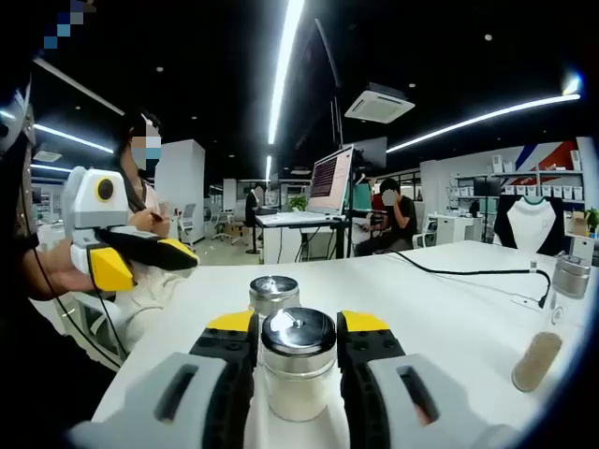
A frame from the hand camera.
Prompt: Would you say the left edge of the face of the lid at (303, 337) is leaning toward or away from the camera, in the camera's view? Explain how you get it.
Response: Normal (right, down, forward): x=0.10, y=-0.96, z=-0.28
Result: toward the camera

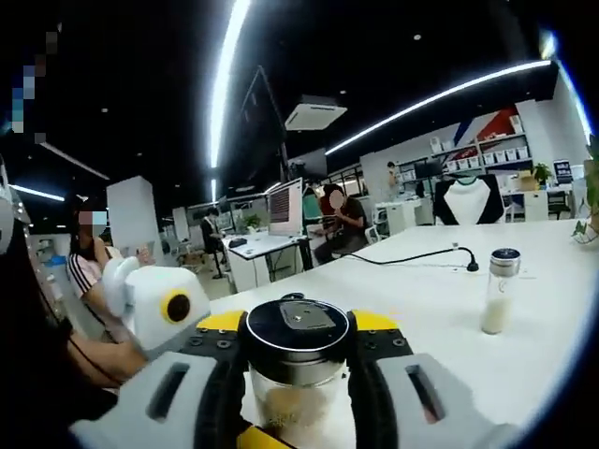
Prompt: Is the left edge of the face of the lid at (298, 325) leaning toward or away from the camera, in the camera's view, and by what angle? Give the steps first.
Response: Normal (right, down, forward): x=0.05, y=-0.99, z=-0.15
Result: toward the camera by 5°

